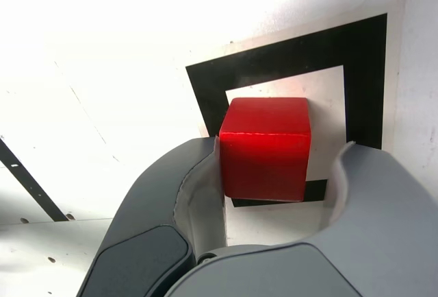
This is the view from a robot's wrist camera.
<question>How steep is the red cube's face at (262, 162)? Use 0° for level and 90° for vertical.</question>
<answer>7 degrees.</answer>
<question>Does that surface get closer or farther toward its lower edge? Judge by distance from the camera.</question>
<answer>Farther.</answer>
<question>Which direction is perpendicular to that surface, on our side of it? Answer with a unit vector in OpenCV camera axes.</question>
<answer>[-0.24, 0.43, -0.87]</answer>
